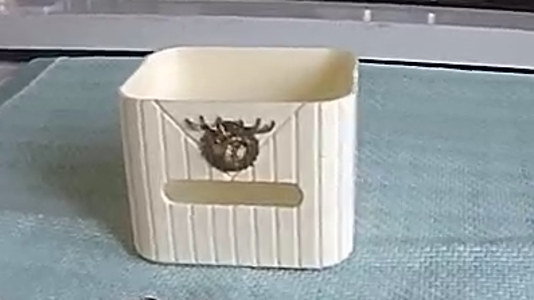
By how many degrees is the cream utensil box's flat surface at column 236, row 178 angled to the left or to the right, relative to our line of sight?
to the left by 11 deg
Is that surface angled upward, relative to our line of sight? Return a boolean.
false
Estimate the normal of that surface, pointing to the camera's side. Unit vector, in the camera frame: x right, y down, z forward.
[-0.13, 0.40, -0.91]
